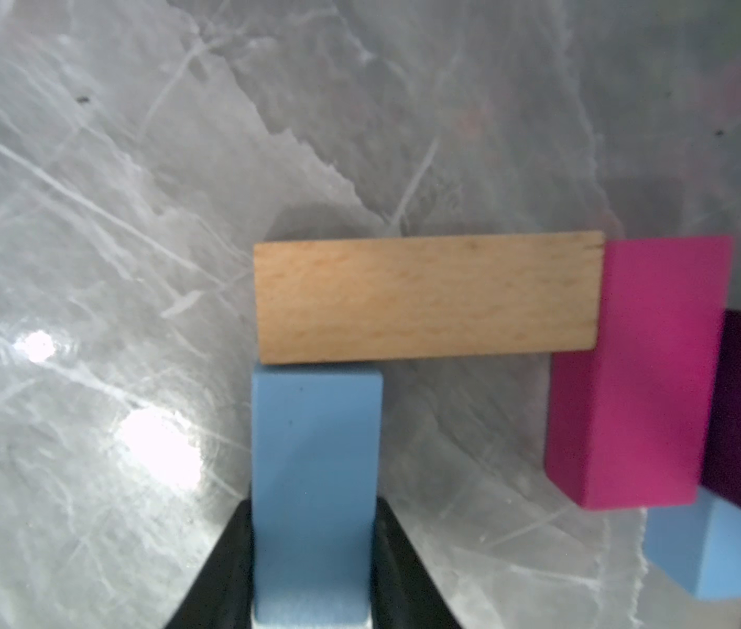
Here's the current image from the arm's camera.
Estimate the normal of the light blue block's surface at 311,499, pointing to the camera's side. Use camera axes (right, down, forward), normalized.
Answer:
(0.18, 0.12, -0.98)
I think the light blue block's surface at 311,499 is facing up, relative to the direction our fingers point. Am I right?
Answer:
yes
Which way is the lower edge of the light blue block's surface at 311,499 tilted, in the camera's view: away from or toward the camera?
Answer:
away
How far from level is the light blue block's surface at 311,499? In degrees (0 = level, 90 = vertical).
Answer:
3°
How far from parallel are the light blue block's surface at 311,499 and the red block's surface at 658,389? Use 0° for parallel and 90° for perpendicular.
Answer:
3°
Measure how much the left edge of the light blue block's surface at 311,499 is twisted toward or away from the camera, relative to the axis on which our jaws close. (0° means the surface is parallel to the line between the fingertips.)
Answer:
toward by 2°
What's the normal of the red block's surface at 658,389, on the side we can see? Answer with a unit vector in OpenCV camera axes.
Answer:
(0.16, 0.17, -0.97)
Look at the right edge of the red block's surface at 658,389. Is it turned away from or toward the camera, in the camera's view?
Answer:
away
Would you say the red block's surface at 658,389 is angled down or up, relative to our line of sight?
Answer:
down
